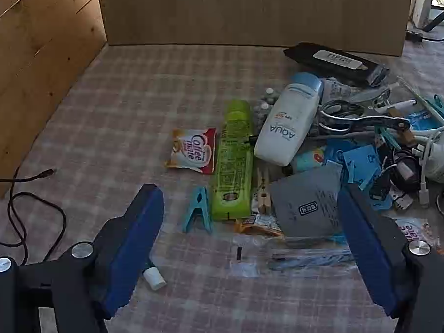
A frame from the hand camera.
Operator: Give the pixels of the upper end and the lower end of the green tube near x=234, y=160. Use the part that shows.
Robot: x=238, y=99 and x=230, y=221
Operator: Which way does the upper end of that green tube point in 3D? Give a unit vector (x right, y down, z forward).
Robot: [0.08, -0.89, 0.45]
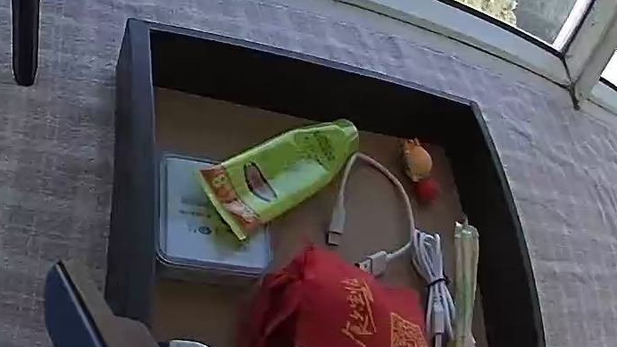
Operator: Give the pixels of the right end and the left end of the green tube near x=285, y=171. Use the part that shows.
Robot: x=356, y=127 and x=211, y=213
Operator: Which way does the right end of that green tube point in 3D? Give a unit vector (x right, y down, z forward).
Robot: [0.54, -0.31, 0.78]
